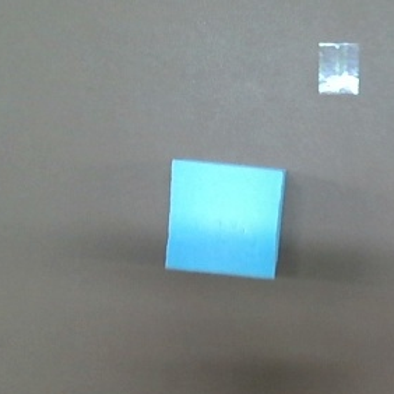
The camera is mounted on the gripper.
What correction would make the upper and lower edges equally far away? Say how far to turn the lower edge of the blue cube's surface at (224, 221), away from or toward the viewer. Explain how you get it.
Normal (right, down, forward): x=-0.16, y=0.05, z=-0.99
Result: Turn it toward the viewer by 5°
